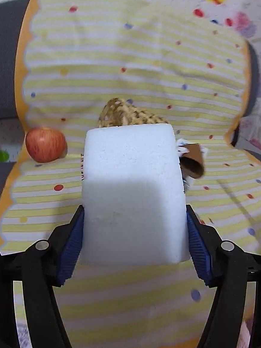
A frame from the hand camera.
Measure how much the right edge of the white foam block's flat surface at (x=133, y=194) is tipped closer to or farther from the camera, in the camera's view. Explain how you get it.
Normal (right, down, forward): x=-0.04, y=-0.40, z=-0.91
Result: 2 degrees closer
